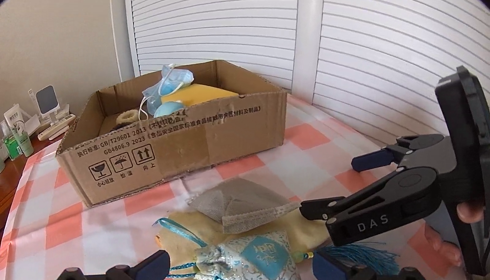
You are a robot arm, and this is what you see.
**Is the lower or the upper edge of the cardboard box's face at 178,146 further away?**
Lower

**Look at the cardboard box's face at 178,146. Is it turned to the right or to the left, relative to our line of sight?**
Right

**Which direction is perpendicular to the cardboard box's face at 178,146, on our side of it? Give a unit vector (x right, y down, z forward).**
x=0.42, y=0.48, z=-0.77

